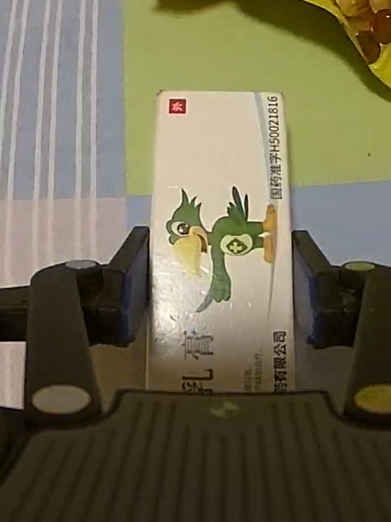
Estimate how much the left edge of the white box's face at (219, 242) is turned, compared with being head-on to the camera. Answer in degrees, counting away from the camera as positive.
1
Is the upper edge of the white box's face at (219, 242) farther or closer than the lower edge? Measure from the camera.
Farther.
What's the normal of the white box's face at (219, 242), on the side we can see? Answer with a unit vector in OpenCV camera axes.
[-0.06, -0.20, -0.98]
